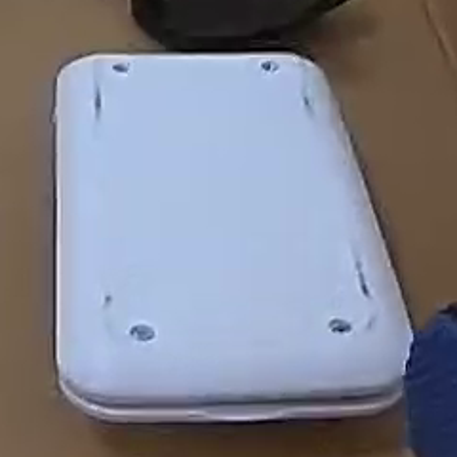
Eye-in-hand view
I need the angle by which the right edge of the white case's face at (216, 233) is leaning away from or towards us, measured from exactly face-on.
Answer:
7 deg away from us.
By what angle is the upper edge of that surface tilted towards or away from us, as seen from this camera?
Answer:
49 deg away from us.
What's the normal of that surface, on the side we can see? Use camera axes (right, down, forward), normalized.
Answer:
(0.08, -0.76, -0.65)
